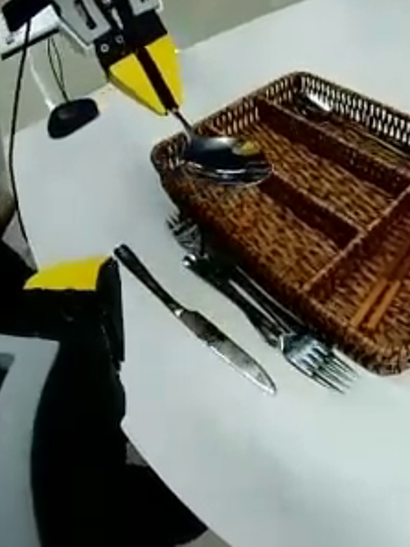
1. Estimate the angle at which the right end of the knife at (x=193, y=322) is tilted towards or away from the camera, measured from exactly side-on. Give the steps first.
Ends: right (x=279, y=387); left (x=116, y=248)
Axis, left to right (right, down, forward): (0.68, 0.54, -0.50)
Result: towards by 29°
